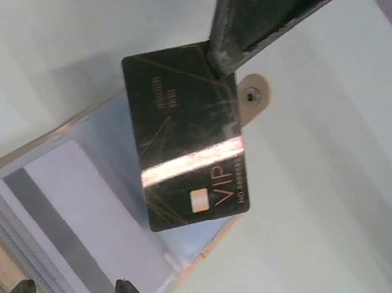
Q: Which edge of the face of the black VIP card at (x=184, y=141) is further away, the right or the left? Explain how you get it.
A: Normal (right, down, forward): [0.32, 0.00, -0.95]
Result: right
